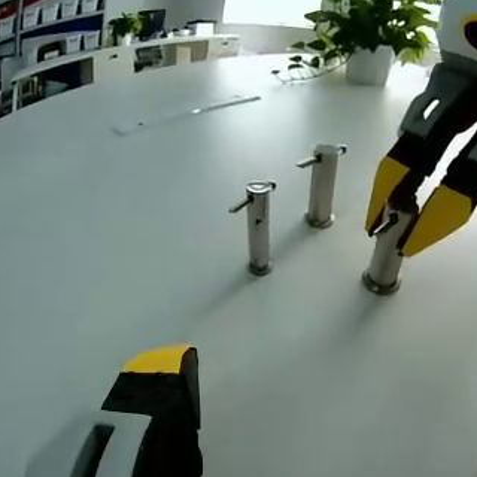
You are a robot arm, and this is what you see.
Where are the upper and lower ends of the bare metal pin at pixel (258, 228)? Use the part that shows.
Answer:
(257, 181) and (261, 275)
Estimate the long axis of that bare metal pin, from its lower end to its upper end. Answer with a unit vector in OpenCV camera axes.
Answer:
(-0.07, -0.77, -0.63)
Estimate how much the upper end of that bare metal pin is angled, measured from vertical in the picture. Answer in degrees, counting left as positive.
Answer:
2
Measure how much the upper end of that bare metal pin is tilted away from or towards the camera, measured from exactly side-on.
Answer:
38° towards the camera
